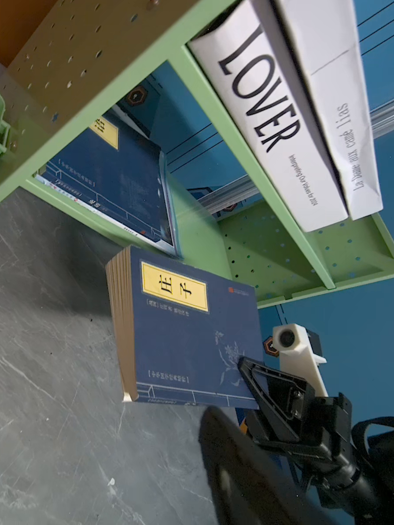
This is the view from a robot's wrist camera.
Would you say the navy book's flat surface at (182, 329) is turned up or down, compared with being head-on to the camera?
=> Up
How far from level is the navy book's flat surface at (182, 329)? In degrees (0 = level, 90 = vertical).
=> 15°
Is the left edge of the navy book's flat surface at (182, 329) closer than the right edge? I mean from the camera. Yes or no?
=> Yes
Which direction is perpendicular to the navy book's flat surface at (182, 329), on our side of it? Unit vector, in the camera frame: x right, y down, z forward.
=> (0.76, -0.31, -0.57)
